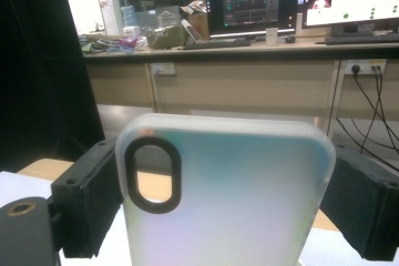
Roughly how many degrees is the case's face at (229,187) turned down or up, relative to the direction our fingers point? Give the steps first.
Normal (right, down, forward): x=-0.03, y=0.41, z=-0.91
Fingers: x=-0.02, y=-0.31, z=0.95
Result: Down by 6°.

